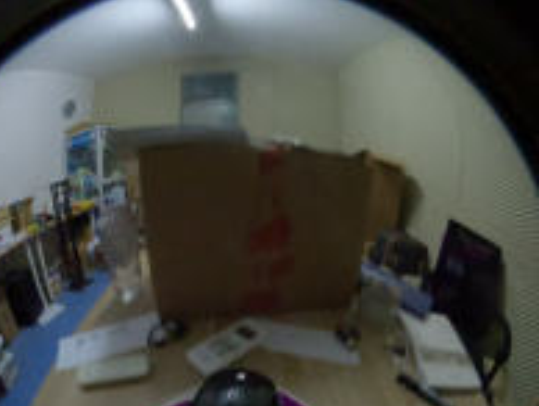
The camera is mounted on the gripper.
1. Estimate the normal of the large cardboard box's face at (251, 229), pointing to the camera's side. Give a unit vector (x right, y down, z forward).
[0.28, 0.16, -0.95]
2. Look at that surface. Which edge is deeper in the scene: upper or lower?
Lower.
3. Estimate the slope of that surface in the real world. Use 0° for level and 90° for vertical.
90°.
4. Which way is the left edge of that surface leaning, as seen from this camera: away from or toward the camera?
Toward.
